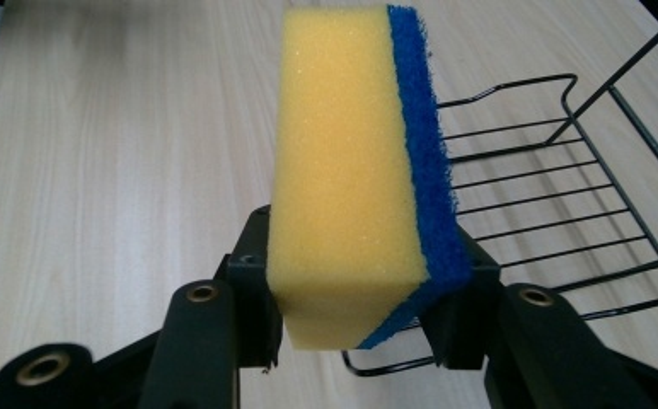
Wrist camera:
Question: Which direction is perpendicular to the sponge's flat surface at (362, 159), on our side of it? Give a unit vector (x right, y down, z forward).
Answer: (0.06, -0.37, -0.93)

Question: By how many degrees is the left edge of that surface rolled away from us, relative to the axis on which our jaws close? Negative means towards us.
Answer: 0

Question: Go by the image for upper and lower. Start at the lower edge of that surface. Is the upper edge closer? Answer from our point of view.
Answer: Nope.

